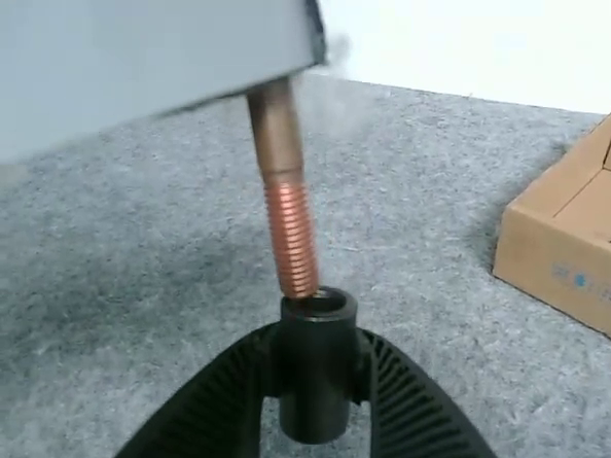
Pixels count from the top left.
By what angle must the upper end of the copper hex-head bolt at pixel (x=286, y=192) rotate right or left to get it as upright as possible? Turn it left by 4°
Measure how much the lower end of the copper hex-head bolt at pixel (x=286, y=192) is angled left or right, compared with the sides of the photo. Right by 8°
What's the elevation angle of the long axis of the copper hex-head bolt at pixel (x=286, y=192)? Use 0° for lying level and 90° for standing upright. 77°
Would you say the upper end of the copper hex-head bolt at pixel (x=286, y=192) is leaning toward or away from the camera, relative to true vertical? Away
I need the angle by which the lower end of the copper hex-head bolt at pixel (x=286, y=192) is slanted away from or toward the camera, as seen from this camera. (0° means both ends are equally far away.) Away by 22°
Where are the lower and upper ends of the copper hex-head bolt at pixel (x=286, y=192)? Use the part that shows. (x=301, y=298) and (x=270, y=80)
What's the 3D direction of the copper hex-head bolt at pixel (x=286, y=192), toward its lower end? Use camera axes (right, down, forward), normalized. [0.11, 0.89, 0.44]
